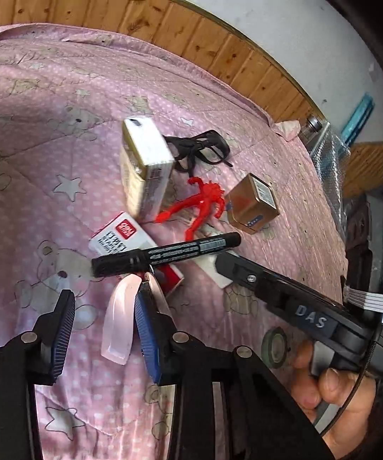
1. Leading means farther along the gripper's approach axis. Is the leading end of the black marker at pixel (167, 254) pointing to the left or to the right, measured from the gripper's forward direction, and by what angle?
74° to the right
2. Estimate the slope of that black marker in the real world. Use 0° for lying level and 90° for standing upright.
4°
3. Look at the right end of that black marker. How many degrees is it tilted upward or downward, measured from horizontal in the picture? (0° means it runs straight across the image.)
12° upward
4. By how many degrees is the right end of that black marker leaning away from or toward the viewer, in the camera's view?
35° away from the viewer
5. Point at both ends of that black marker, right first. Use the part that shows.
(240, 238) and (92, 269)
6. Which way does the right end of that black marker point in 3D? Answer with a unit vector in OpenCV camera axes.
[0.78, -0.12, 0.62]
